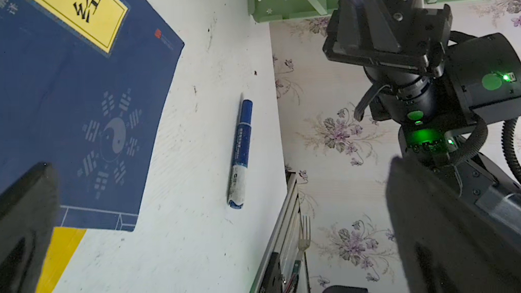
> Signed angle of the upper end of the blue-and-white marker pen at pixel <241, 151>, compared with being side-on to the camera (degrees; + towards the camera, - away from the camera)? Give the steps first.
Ends: upper <247, 99>; lower <234, 208>
Axis, lower to upper (right, down, forward): [0.11, -0.93, 0.35]
Result: -20
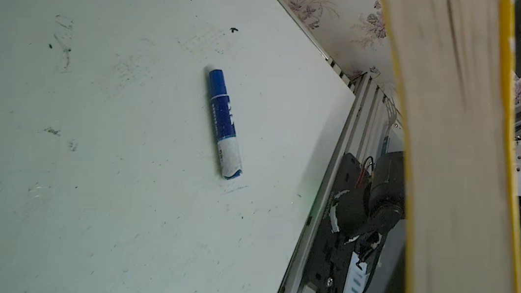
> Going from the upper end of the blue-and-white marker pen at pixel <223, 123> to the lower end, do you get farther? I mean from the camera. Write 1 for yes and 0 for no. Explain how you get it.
Ends: lower <233, 177>; upper <214, 69>
Axis, upper to lower (right, down, forward): [0.26, 0.95, -0.20]
Result: 0
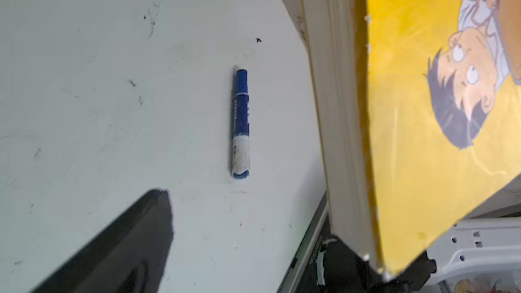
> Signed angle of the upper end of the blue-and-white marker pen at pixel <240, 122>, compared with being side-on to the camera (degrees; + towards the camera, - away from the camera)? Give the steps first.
Ends: upper <241, 69>; lower <239, 179>
Axis, lower to upper (right, down, forward): [-0.06, -0.95, 0.31]
Result: -22
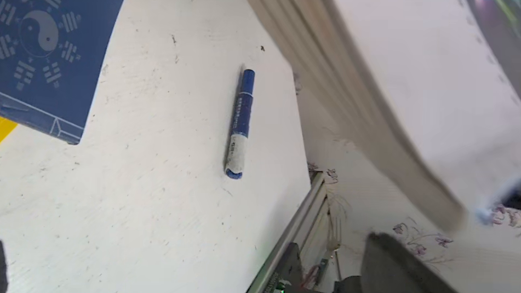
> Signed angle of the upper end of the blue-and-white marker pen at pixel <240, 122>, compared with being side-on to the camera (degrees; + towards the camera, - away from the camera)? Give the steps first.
Ends: upper <248, 69>; lower <232, 178>
Axis, lower to upper (right, down, forward): [0.13, -0.91, 0.39]
Result: -26
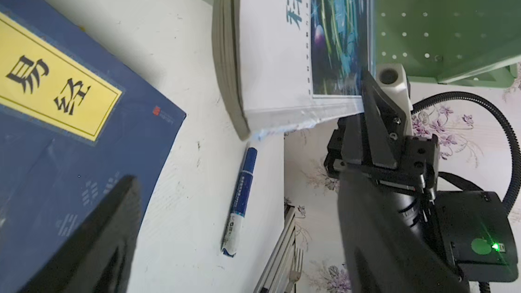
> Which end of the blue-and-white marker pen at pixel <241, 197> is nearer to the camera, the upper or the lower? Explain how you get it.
Ends: upper <253, 147>; lower <227, 255>
Axis, lower to upper (right, down, forward): [0.24, -0.90, 0.36]
Result: lower
